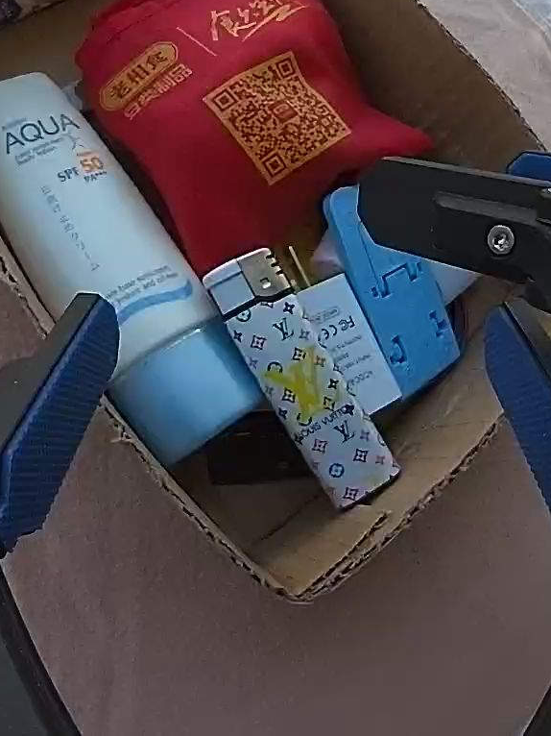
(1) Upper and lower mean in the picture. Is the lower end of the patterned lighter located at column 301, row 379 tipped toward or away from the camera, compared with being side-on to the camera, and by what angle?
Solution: 5 deg away
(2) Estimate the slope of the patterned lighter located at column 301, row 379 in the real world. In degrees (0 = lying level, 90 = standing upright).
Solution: 3 deg
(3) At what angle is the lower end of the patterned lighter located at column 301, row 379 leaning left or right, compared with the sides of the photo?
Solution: 29 deg right
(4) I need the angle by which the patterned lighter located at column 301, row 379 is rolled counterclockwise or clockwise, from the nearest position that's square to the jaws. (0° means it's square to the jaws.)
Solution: 33 deg counterclockwise
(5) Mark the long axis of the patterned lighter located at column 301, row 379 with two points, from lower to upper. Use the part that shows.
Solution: column 370, row 497 and column 235, row 259
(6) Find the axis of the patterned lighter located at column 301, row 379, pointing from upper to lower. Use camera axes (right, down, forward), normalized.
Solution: [0.47, 0.88, 0.04]
